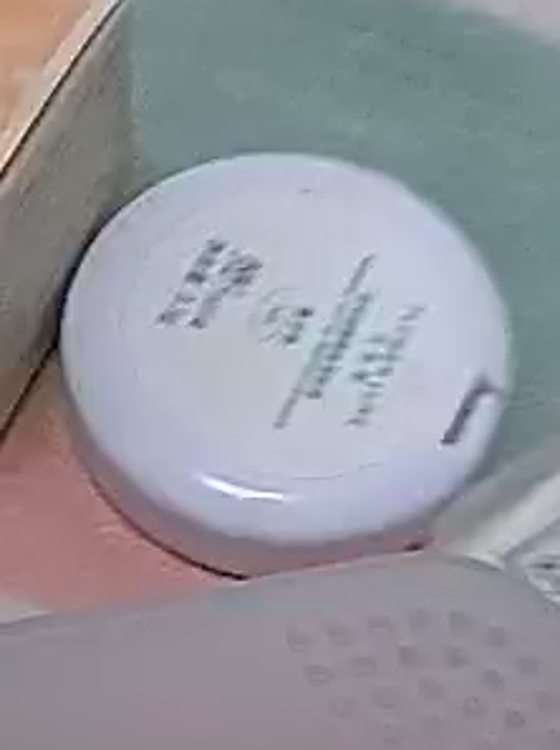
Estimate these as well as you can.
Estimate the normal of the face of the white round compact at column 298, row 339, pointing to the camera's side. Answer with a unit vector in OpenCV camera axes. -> [0.07, -0.49, -0.87]
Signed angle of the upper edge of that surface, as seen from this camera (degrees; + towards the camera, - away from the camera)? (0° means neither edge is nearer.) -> -31
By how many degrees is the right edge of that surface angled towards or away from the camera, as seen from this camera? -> away from the camera by 5 deg
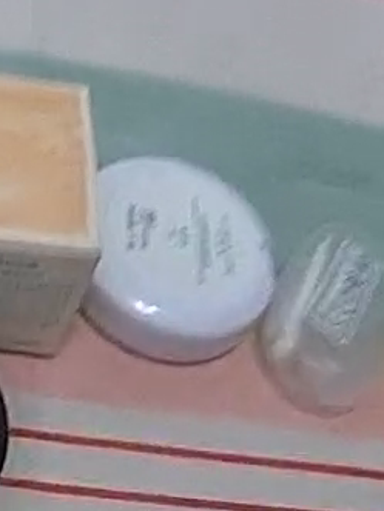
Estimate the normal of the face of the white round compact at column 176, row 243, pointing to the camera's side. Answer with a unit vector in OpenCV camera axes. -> [0.34, -0.57, -0.75]
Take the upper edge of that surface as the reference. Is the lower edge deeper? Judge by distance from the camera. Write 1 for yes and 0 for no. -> 0
